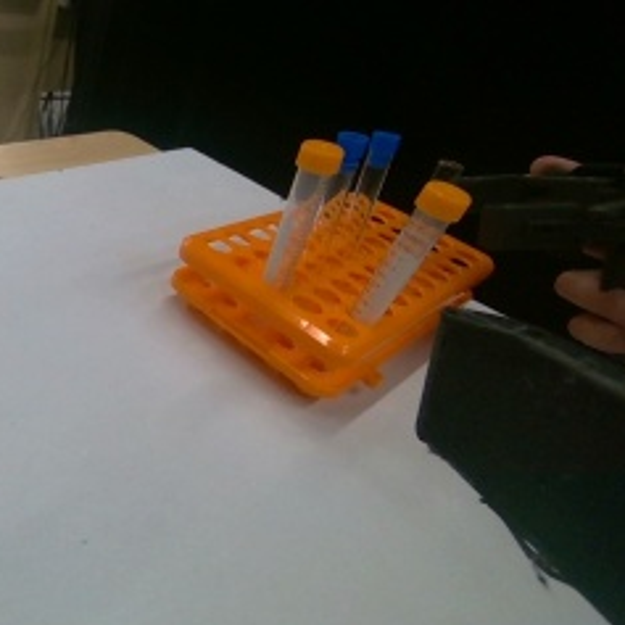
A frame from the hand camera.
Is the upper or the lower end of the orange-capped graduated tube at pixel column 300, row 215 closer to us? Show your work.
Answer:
Ends: upper column 327, row 140; lower column 274, row 285
Axis, lower to upper (right, down, forward): (0.32, -0.80, -0.50)
Result: the upper end
